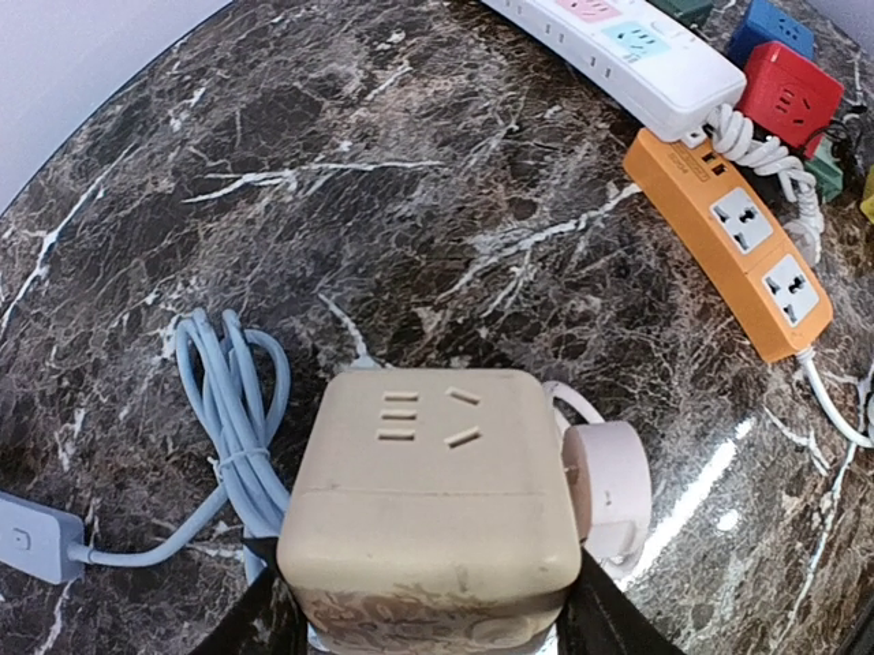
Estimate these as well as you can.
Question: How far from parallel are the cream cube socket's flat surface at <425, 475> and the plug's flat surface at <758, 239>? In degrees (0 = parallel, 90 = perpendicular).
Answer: 45 deg

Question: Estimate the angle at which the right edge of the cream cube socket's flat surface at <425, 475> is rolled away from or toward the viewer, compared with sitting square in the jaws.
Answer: 1 deg away from the viewer

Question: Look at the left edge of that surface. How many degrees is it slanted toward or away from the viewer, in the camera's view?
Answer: 1 deg away from the viewer

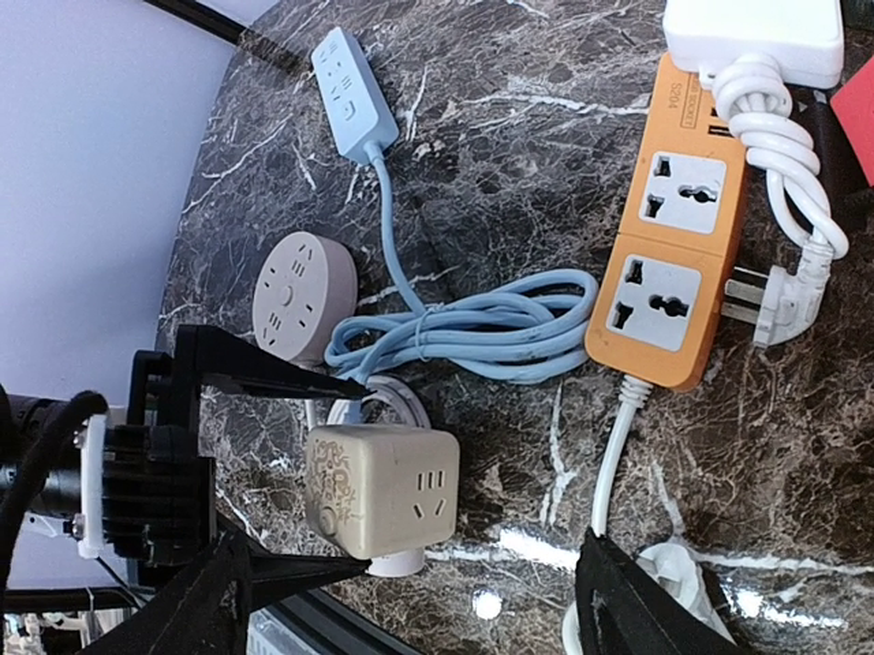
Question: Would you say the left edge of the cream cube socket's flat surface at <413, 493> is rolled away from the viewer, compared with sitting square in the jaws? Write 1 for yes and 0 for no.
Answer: 0

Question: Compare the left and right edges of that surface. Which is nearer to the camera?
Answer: the left edge

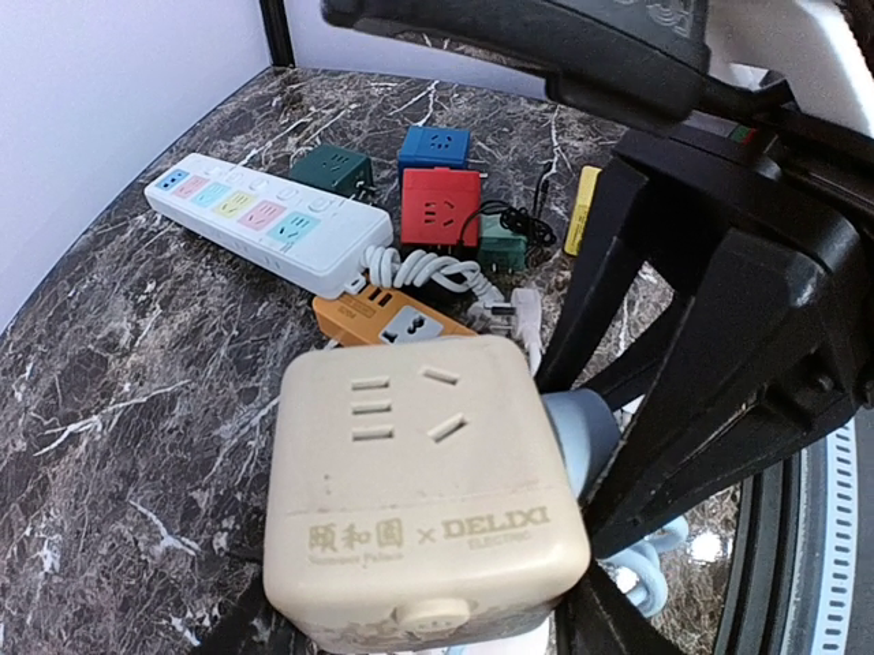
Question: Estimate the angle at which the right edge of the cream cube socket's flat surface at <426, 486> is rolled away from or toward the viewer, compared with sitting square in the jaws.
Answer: 1 deg away from the viewer

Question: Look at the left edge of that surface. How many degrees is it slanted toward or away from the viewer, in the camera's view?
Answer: 0 deg

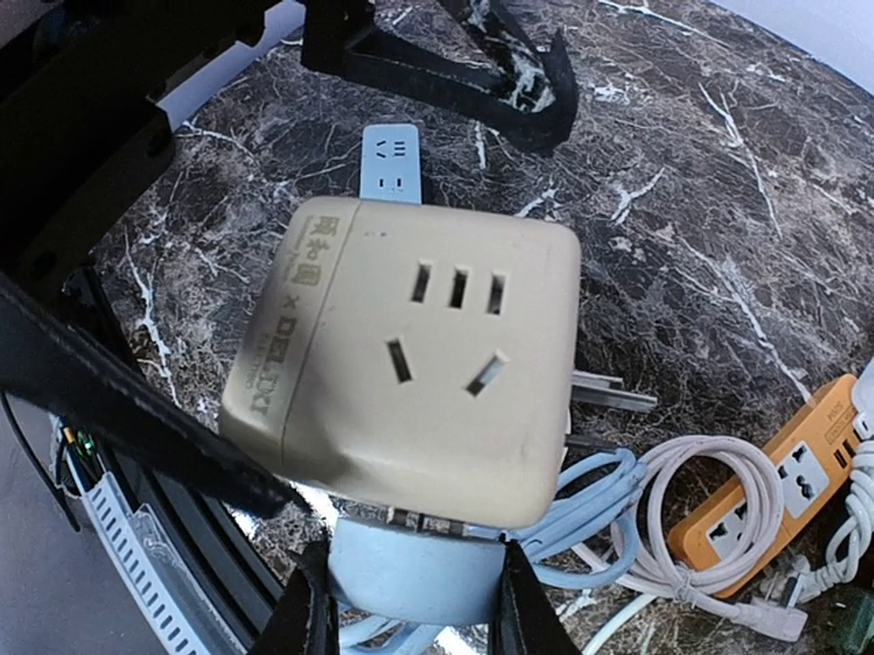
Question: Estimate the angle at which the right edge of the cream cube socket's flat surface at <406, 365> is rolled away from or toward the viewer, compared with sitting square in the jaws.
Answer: 4 deg toward the viewer

